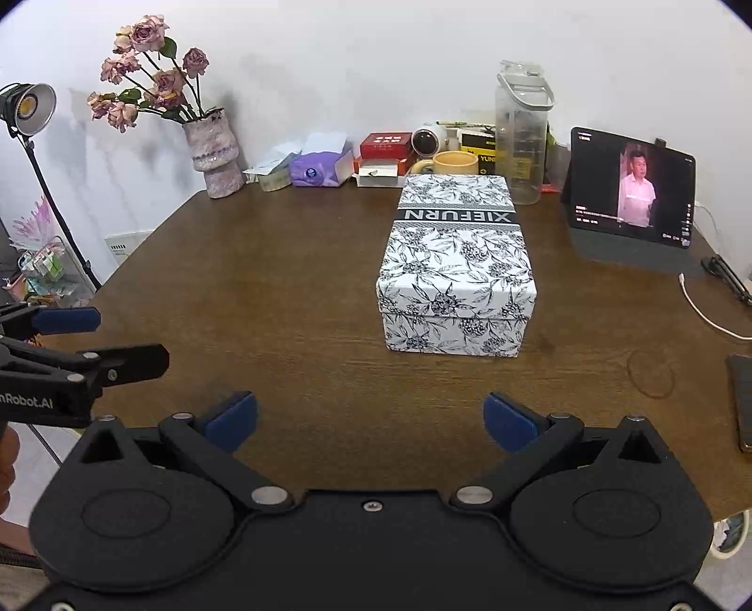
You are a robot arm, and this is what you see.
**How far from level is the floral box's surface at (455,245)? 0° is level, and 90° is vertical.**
1 degree

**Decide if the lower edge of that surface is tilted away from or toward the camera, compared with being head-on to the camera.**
Toward

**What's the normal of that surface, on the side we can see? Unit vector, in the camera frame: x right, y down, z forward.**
[-0.12, -0.72, -0.68]

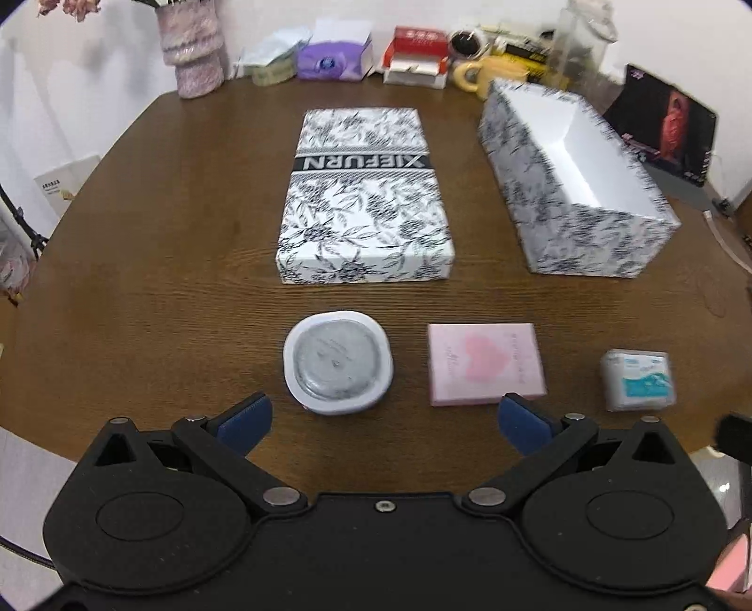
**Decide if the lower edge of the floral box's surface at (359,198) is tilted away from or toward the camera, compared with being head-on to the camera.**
Toward

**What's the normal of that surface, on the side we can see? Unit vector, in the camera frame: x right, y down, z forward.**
[0.02, -0.52, -0.85]

